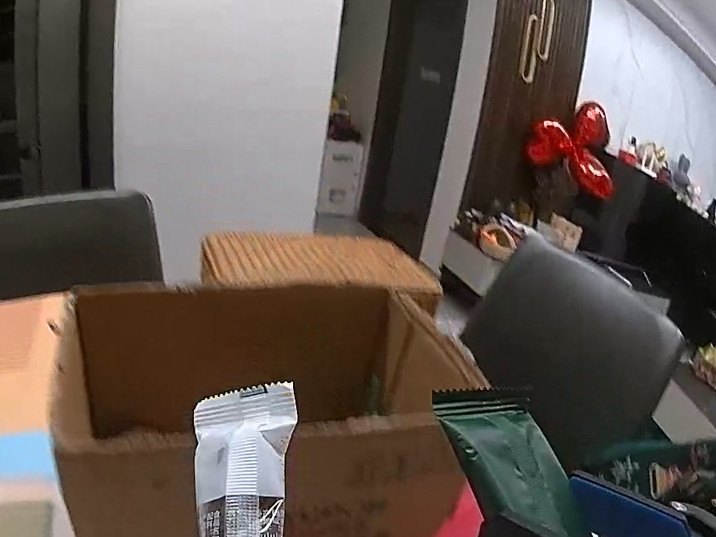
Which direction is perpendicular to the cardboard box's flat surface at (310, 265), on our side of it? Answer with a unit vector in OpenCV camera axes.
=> x=0.19, y=-0.91, z=-0.36
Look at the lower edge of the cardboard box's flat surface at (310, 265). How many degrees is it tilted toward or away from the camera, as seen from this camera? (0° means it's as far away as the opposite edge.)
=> Toward by 68 degrees.
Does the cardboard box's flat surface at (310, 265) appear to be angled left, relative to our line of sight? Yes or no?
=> No.
